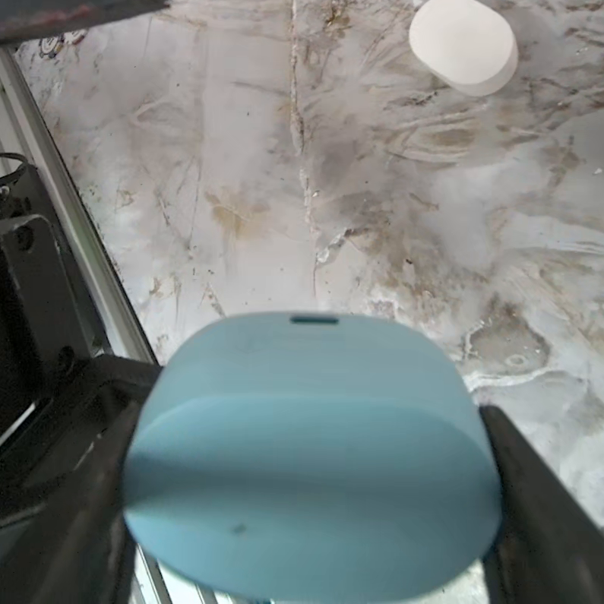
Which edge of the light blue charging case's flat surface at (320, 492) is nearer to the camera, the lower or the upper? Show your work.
Normal (right, down, forward): [-0.04, 0.48, -0.87]
Result: upper
